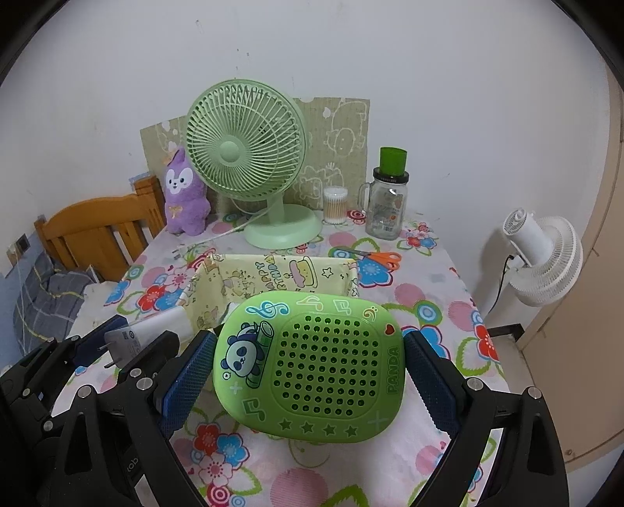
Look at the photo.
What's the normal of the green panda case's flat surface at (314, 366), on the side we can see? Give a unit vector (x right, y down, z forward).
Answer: [0.01, -0.60, -0.80]
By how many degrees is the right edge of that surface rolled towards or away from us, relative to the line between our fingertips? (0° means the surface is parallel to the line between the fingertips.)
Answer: 0°
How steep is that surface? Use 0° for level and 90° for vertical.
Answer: 16°
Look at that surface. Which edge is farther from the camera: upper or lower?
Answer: The upper edge
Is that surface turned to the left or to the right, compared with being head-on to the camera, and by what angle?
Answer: 1° to the right
